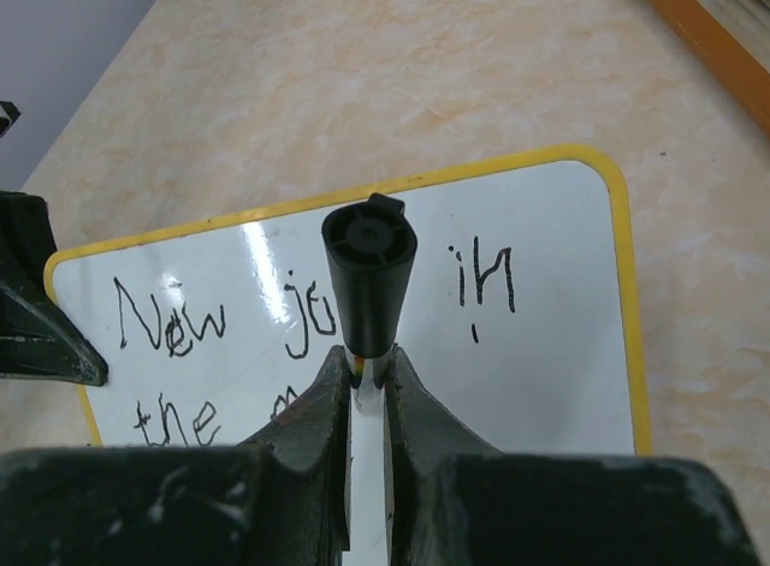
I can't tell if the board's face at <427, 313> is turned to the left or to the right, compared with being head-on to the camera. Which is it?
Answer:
To the left
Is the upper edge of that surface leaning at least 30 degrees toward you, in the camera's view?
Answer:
No
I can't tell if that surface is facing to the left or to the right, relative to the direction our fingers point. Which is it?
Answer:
To the left
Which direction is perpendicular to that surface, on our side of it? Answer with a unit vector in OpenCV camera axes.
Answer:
[-0.32, 0.20, -0.92]
